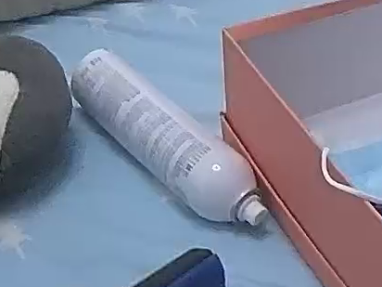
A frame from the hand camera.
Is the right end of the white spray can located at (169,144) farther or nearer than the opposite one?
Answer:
Nearer
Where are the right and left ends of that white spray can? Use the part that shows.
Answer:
(262,223) and (80,62)
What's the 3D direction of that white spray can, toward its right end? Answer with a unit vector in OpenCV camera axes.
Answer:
[0.65, 0.53, -0.55]
